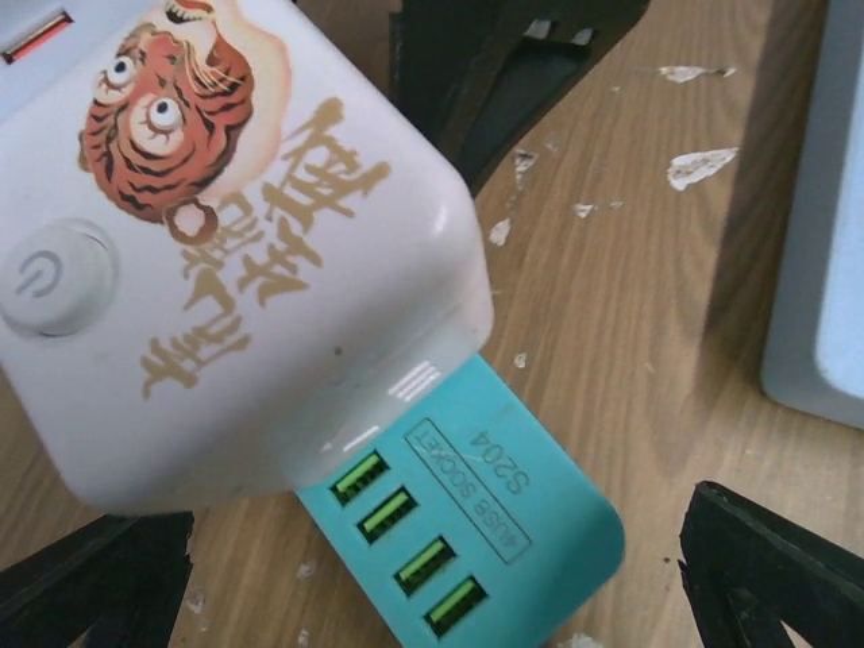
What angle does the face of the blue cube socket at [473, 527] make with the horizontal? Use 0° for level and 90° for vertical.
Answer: 4°
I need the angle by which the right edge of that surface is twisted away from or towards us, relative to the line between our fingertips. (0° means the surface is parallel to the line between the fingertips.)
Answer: 5° towards
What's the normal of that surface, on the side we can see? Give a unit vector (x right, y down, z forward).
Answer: (-0.10, -0.24, -0.97)
